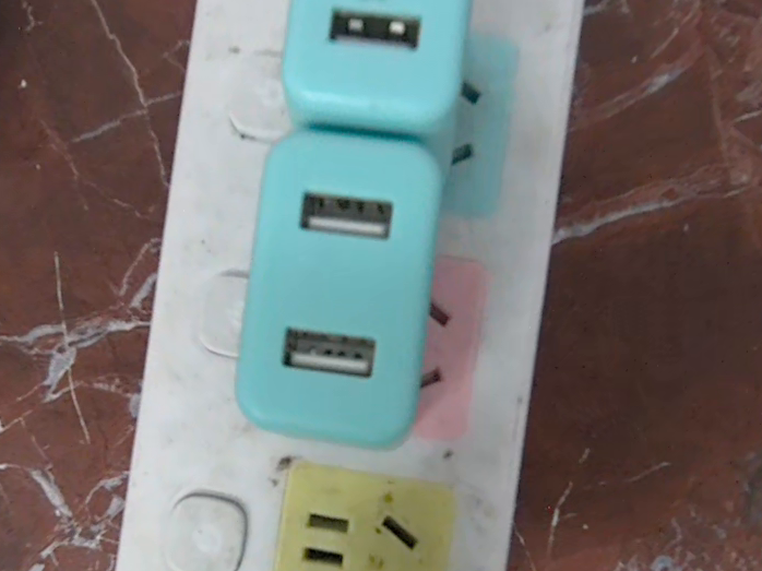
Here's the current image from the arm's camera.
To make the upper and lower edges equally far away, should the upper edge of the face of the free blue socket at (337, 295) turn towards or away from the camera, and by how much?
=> turn it towards the camera by 9 degrees
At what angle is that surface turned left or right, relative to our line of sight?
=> left by 4 degrees
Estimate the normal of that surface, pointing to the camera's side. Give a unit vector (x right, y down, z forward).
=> (0.00, -0.17, -0.99)
